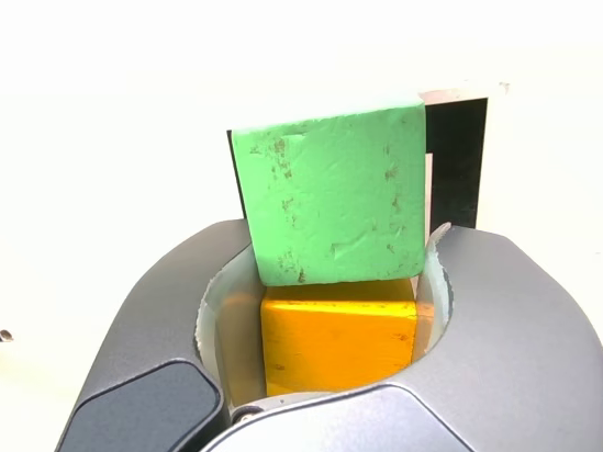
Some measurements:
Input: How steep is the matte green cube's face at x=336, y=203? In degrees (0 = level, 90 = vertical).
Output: 7°
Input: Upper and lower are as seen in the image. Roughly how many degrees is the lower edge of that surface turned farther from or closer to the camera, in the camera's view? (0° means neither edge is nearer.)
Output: 17° farther
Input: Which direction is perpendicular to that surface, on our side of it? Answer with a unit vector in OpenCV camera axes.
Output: [-0.09, 0.34, -0.94]
